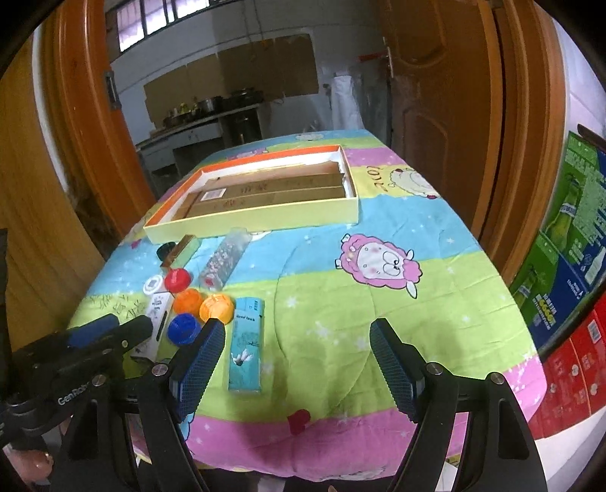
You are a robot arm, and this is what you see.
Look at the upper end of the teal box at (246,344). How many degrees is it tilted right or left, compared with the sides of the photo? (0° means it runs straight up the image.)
right by 5 degrees
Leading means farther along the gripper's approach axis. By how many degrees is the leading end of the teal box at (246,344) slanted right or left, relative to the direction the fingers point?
left by 3 degrees
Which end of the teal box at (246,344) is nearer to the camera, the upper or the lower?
lower
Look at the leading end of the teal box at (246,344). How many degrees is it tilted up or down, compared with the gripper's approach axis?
up by 27 degrees
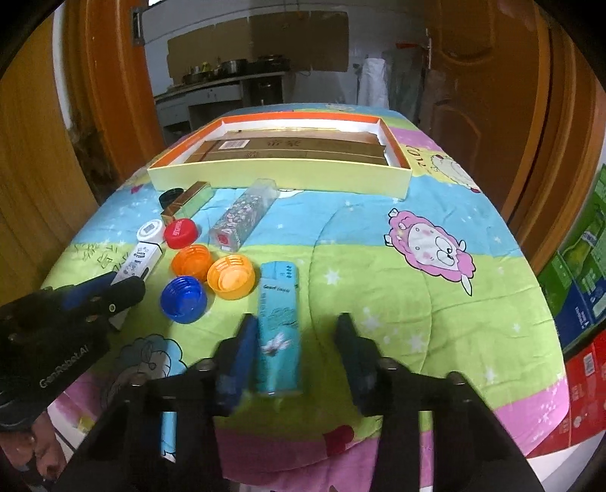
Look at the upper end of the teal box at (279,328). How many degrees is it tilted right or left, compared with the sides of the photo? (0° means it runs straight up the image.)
left by 3 degrees
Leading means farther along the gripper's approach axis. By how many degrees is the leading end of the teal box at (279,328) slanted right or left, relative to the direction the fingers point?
left by 6 degrees
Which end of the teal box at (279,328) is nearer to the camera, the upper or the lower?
lower
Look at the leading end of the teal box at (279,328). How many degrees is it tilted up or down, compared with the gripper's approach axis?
up by 34 degrees
